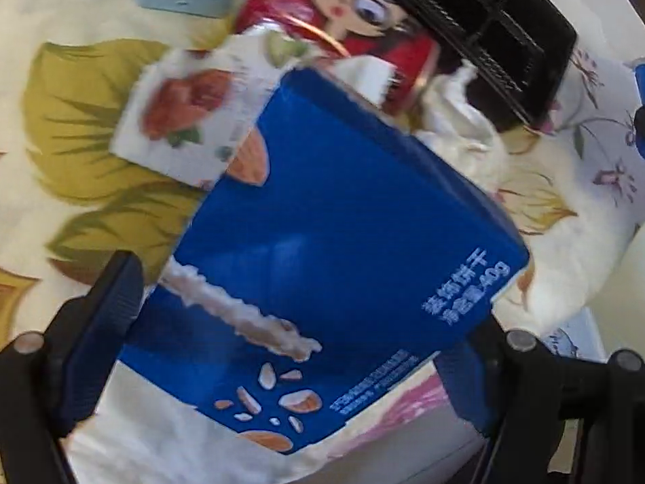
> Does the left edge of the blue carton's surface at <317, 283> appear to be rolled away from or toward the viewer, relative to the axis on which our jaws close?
Away
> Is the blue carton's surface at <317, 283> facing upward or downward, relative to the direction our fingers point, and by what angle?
Down by 3°
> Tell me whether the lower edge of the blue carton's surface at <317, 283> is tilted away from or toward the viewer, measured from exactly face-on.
Away
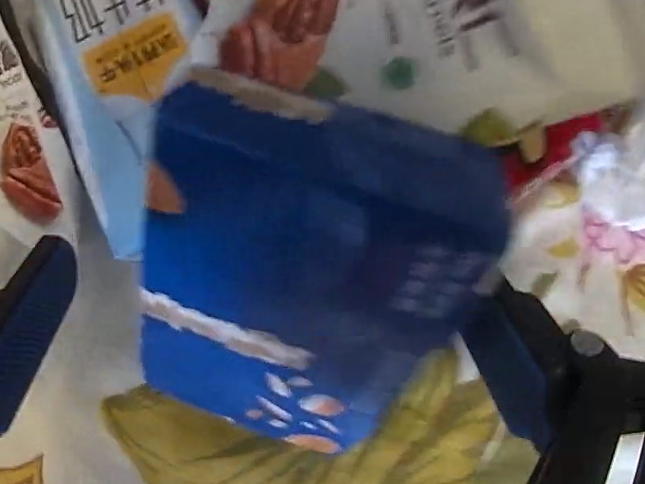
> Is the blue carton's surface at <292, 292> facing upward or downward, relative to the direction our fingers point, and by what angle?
Down by 13°
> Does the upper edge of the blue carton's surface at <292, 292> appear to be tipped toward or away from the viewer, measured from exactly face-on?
Toward
